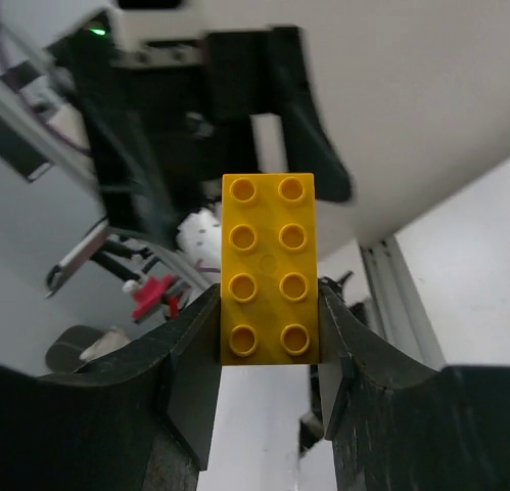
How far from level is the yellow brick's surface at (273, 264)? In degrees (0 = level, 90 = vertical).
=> 61°
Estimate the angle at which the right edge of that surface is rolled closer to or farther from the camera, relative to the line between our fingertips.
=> farther from the camera by 3°
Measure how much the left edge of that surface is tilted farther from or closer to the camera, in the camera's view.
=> 0°
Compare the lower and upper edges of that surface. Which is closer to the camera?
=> the lower edge
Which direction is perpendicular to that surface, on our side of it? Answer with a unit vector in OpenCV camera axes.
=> [-0.04, -0.26, -0.97]
